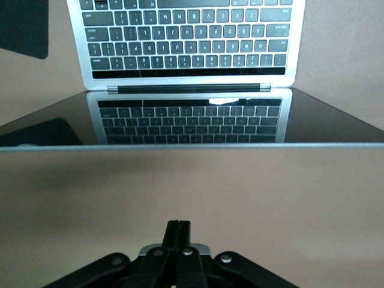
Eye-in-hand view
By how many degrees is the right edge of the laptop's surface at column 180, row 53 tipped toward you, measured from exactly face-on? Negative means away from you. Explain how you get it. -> Normal (right, down, forward): x=-0.01, y=0.38, z=-0.92
Result: 3
